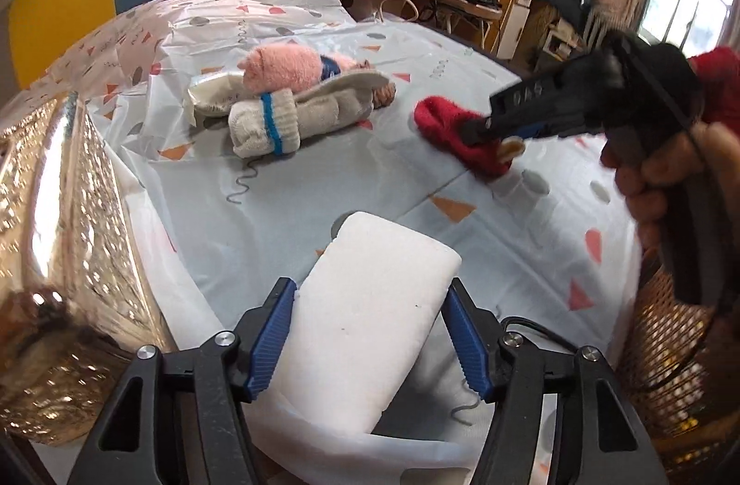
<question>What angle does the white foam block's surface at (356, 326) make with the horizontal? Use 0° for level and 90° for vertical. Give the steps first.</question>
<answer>Normal (right, down, forward): (0.01, -0.55, -0.83)
Up: (0.12, -0.52, -0.84)
Result: 6 deg.</answer>
